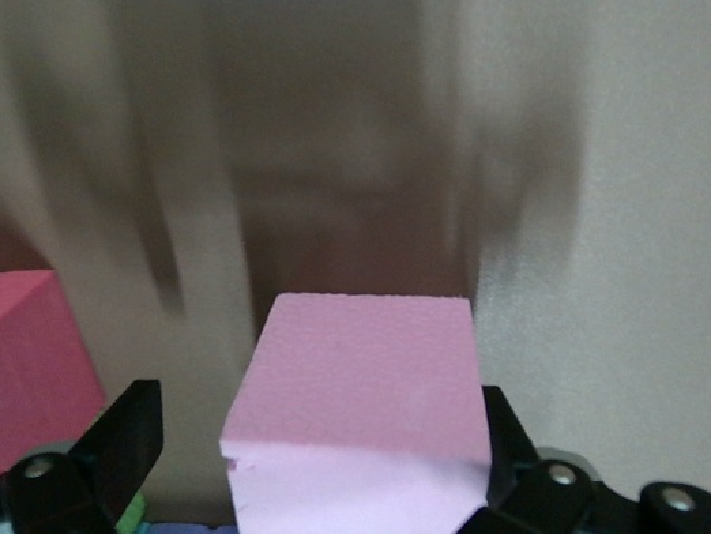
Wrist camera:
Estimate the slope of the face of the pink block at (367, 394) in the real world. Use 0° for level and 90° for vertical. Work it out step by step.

Normal (right, down, forward): x=-0.01, y=-0.84, z=-0.54
Up: x=-0.10, y=0.52, z=-0.85
Result: 89 degrees

